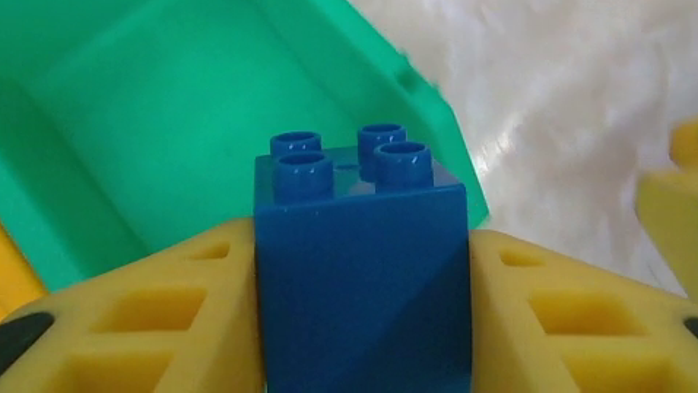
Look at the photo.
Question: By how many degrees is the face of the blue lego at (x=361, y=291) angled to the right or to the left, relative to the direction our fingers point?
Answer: Right by 8°

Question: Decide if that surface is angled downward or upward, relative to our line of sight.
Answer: Down

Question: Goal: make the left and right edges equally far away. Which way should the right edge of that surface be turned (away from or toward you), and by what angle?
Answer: Turn it toward me by 8°

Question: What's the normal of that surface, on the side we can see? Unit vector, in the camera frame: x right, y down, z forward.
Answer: x=0.10, y=0.28, z=-0.95

